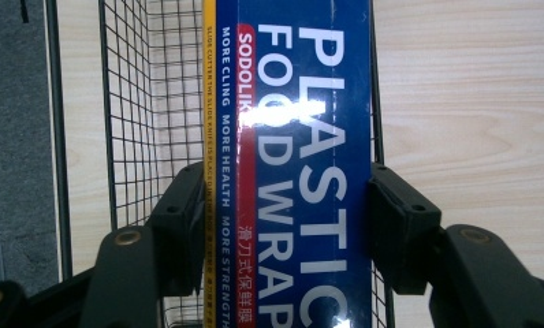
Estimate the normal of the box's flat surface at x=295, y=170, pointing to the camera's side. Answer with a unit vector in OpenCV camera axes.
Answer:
x=0.19, y=-0.03, z=-0.98
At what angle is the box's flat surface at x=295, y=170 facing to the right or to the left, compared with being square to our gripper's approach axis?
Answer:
to the right by 8°
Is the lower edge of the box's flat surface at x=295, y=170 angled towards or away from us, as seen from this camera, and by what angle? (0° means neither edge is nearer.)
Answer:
towards us by 1°
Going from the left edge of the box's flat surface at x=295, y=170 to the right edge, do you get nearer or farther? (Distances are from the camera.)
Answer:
farther
